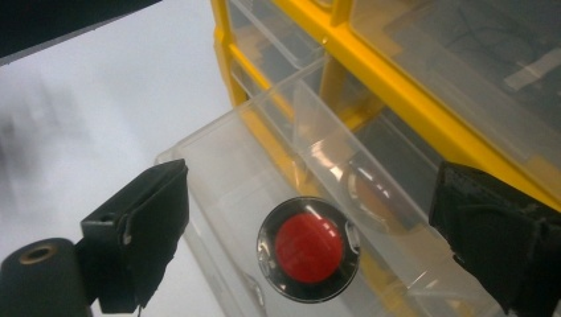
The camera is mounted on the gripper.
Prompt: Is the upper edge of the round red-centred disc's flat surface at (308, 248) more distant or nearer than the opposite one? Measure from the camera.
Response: more distant

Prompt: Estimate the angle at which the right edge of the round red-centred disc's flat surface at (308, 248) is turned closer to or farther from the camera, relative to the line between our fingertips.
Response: 3° closer

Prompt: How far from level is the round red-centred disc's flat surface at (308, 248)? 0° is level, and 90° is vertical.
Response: 1°

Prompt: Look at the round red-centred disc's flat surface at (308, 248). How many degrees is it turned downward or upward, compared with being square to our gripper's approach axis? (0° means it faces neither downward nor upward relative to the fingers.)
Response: 46° up

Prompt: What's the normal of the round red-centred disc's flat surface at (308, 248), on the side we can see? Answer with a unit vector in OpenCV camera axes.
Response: x=-0.03, y=-0.46, z=-0.89

